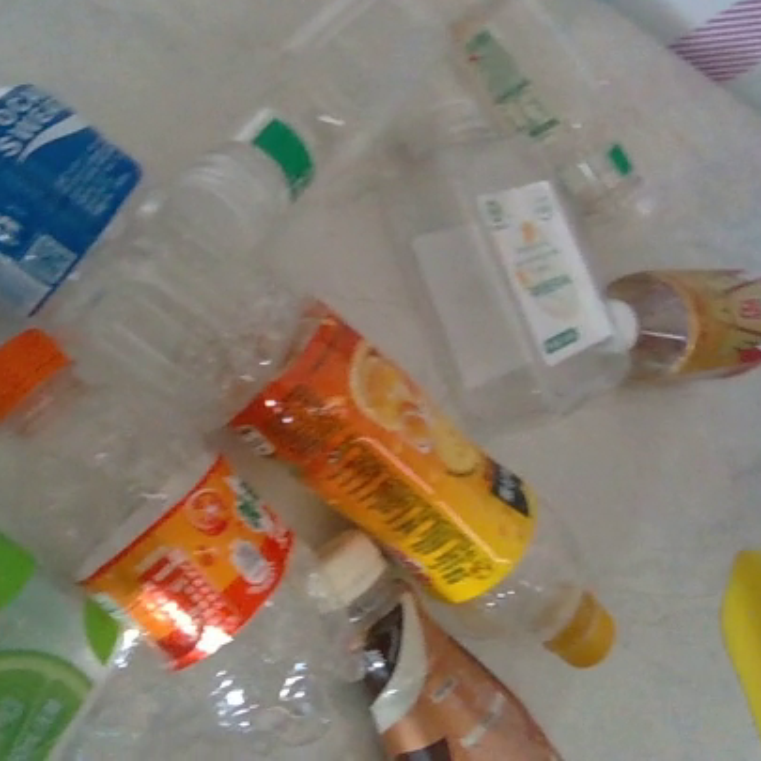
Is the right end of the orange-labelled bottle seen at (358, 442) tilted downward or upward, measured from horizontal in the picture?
Downward.
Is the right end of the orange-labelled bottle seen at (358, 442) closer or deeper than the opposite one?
Deeper.
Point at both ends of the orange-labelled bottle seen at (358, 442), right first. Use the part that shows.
(612, 643) and (126, 256)
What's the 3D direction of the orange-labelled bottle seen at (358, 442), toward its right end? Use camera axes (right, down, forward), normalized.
x=0.70, y=0.59, z=0.41
